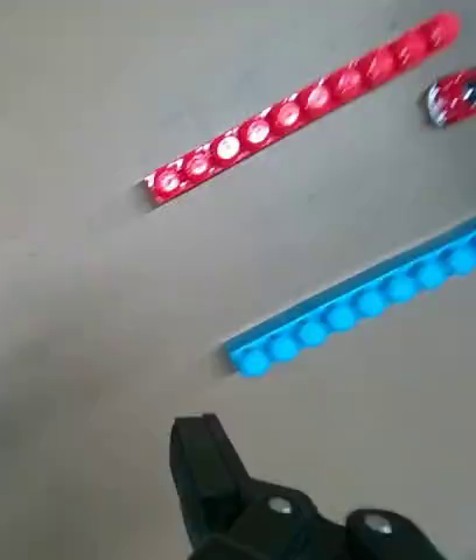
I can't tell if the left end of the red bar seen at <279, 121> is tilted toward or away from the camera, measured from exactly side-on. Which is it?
toward the camera
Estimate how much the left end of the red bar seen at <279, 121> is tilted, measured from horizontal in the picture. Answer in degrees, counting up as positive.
-29
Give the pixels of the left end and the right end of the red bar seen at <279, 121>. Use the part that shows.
<149, 192> and <459, 21>
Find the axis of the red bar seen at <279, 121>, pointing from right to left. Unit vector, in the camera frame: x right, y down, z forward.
(-0.86, 0.47, -0.18)
